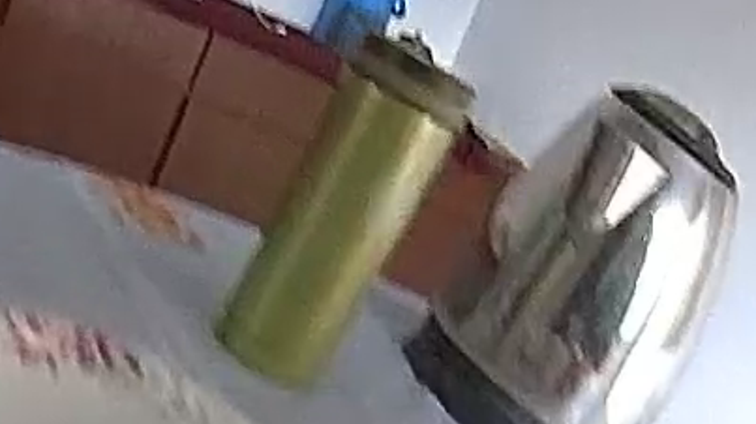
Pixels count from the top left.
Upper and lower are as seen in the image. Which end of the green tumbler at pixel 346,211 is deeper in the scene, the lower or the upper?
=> lower
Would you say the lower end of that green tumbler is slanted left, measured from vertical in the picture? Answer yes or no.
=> yes
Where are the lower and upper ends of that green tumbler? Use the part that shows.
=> 260,374 and 425,49
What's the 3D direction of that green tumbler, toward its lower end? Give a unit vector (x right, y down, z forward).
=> [-0.49, 0.85, 0.17]
